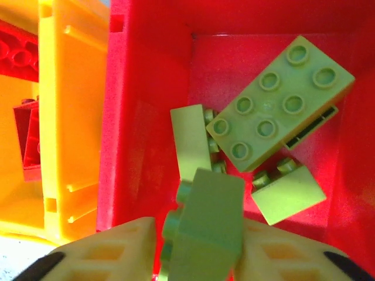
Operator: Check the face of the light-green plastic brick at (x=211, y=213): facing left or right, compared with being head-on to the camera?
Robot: right
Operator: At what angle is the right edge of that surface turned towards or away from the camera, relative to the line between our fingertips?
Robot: 5° away from the camera
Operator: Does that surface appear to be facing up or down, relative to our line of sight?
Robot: up
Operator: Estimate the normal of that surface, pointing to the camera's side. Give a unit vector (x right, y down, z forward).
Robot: x=0.07, y=-0.72, z=-0.69
